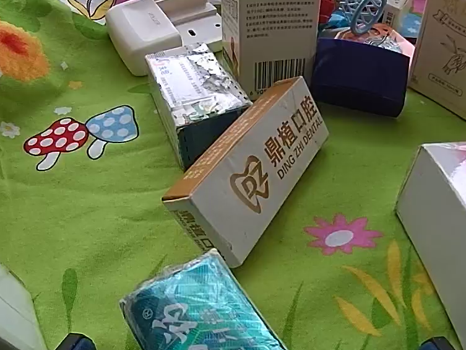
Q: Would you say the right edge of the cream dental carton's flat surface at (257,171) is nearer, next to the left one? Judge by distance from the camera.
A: No
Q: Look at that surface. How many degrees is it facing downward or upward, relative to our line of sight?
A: 11° up
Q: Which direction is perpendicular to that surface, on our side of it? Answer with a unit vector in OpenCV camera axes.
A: (0.65, -0.14, -0.74)
